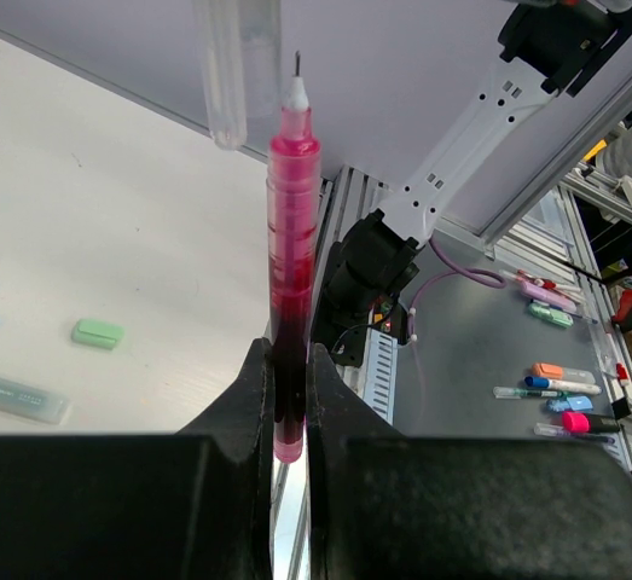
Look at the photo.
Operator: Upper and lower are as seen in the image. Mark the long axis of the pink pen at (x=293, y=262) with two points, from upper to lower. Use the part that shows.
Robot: (x=299, y=52) and (x=288, y=462)
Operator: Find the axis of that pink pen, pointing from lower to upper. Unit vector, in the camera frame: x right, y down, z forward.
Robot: [0.05, -0.77, -0.64]
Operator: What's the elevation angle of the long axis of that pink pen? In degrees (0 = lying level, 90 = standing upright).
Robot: 67°
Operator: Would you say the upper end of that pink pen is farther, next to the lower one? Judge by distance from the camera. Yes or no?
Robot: no
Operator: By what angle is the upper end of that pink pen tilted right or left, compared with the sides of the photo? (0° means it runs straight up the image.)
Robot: 2° right
